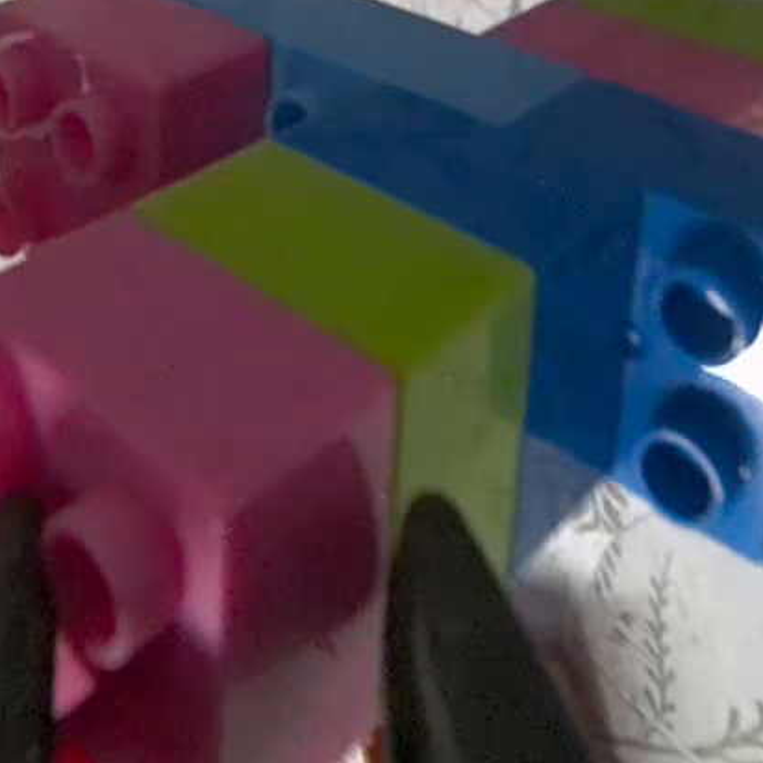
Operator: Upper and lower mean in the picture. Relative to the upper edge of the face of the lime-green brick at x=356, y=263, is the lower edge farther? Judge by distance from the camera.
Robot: Nope.
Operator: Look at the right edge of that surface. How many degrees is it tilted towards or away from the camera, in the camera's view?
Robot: Away by 8 degrees.
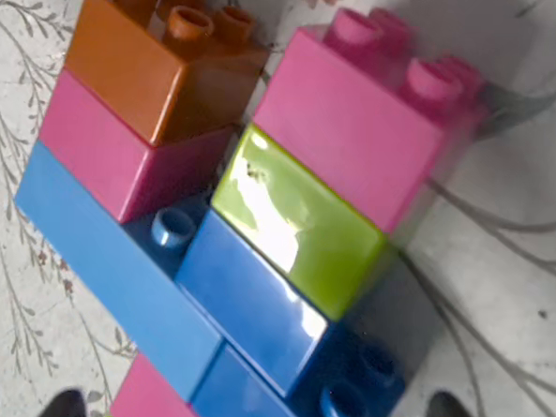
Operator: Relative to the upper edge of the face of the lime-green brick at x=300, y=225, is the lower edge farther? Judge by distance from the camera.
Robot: Yep.
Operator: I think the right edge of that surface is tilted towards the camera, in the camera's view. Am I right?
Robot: Yep.
